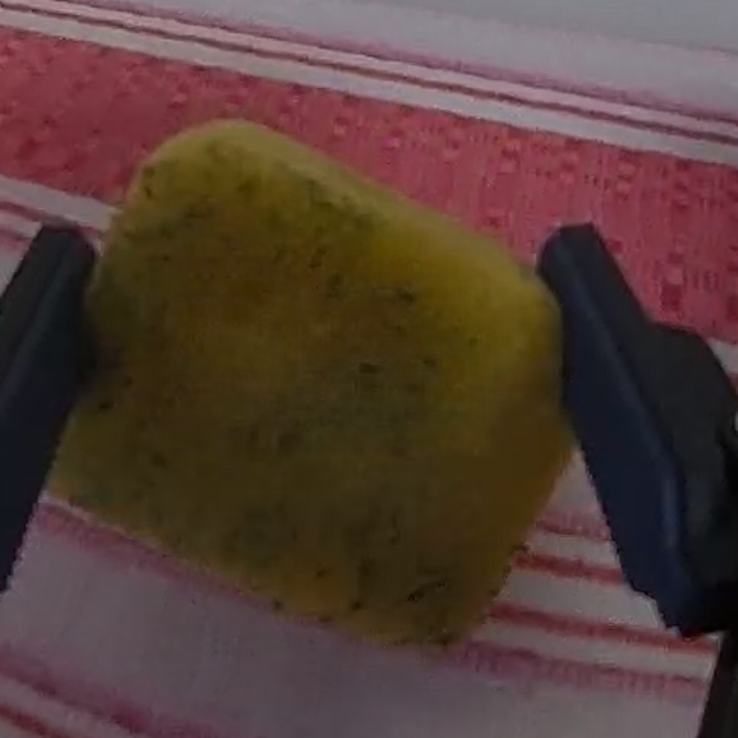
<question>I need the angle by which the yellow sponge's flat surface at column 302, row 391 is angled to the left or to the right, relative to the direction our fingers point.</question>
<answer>To the left by 8 degrees</answer>
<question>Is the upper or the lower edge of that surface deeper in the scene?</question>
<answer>The lower edge</answer>
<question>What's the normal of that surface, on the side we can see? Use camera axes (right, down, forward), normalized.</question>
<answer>(-0.06, 0.27, -0.96)</answer>
